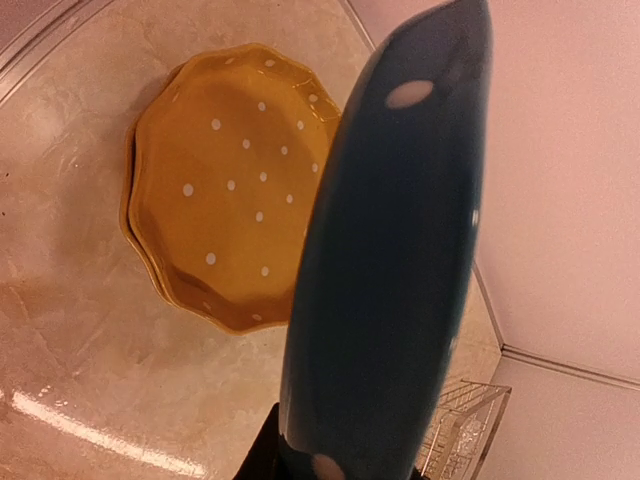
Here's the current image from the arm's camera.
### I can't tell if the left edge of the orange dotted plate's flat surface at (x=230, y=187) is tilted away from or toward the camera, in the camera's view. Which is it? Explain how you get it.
Normal (right, down, forward): x=0.77, y=0.10, z=-0.63
Result: toward

